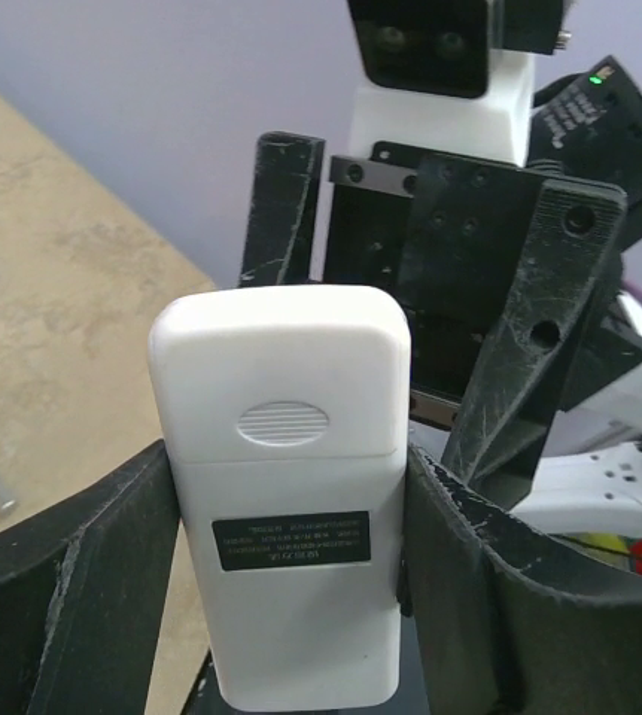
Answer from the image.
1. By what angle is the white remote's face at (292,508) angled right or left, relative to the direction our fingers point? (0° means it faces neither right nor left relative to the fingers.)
left by 1 degree
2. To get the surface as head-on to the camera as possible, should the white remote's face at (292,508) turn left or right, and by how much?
turn it right by 4 degrees
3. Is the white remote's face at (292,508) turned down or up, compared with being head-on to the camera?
down
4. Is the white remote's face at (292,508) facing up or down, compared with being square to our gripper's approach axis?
up
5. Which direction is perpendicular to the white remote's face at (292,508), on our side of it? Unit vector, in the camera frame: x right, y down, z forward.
(-0.01, 0.46, -0.89)
